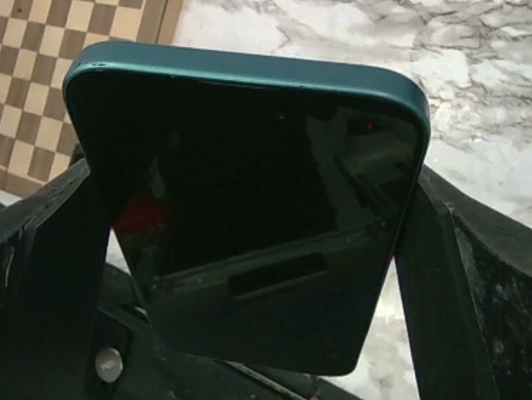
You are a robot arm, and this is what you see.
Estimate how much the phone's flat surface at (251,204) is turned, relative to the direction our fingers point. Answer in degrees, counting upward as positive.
7
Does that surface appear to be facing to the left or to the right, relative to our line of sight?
Left.
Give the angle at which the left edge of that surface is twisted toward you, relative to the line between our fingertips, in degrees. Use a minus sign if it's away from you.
-7
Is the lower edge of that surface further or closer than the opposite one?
Further.
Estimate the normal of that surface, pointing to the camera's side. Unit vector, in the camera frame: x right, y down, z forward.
(-0.13, 0.80, -0.59)
